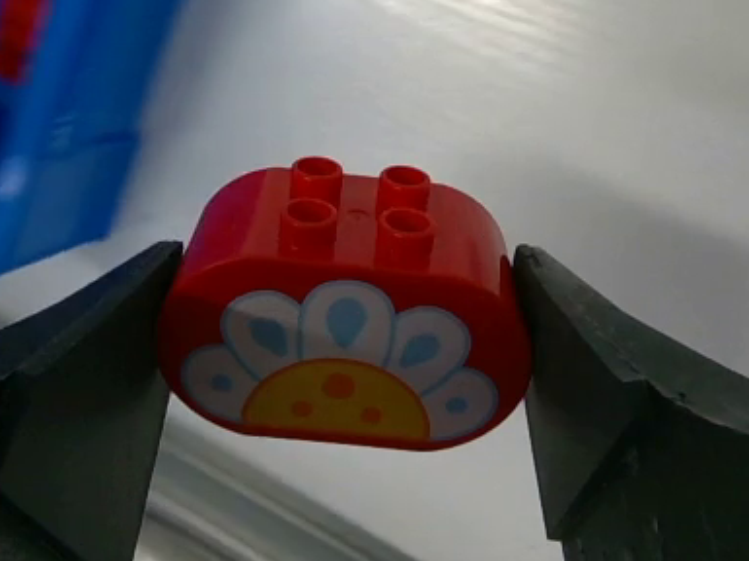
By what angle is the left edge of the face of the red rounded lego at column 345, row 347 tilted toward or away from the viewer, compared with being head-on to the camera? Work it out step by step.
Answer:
Normal (right, down, forward): (-0.01, 0.55, -0.83)
Result: 3 degrees away from the viewer.
